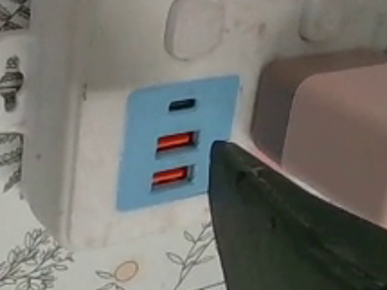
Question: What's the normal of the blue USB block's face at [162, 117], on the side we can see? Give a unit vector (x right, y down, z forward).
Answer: [0.58, 0.44, -0.68]

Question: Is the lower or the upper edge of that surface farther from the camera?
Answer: lower

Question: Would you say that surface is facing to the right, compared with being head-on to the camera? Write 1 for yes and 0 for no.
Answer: 1

